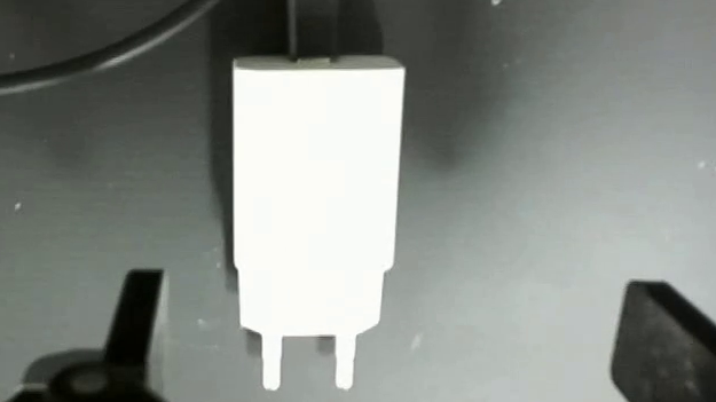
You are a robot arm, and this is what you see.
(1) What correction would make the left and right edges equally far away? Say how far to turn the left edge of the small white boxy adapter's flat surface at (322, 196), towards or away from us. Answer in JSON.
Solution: {"turn": "away", "degrees": 7}
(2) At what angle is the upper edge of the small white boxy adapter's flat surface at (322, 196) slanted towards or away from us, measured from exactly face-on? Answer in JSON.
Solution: {"direction": "towards", "degrees": 20}
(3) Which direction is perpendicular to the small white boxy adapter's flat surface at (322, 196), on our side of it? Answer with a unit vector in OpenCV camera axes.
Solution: (0.15, 0.34, -0.93)
